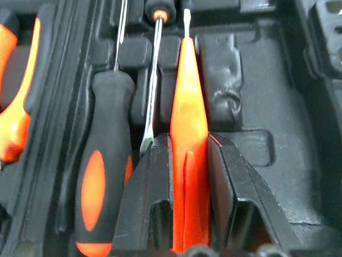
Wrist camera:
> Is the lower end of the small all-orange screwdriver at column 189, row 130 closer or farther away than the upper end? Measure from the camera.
closer
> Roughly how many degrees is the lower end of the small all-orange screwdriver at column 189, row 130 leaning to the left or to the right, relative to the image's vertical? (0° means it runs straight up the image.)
2 degrees right
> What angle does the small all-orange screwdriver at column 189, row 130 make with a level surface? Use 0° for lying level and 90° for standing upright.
0 degrees
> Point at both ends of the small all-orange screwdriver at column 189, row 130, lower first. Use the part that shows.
column 192, row 252 and column 186, row 9
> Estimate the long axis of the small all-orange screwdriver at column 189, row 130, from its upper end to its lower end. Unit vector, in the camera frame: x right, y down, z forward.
(0.00, 0.95, -0.32)
